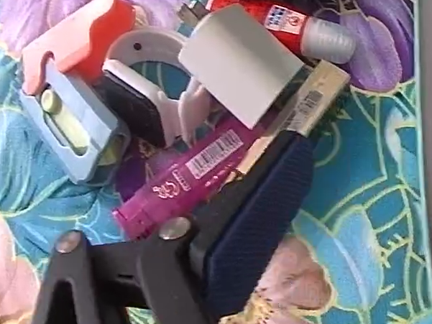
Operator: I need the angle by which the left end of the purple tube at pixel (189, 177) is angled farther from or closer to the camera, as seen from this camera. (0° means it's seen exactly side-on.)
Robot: 0°.
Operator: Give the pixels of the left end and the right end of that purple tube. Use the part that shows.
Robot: (126, 235) and (255, 119)
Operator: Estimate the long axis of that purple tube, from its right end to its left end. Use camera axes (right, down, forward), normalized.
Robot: x=-0.76, y=0.65, z=-0.07
